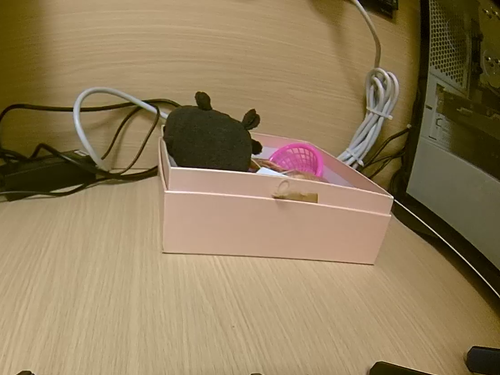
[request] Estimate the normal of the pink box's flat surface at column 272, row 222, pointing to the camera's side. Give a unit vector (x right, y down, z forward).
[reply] [0.23, 0.31, -0.92]
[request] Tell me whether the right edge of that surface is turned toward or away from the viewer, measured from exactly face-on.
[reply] away from the viewer
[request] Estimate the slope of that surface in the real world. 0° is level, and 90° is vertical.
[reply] 88 degrees
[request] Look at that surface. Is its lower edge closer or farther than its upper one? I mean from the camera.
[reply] farther
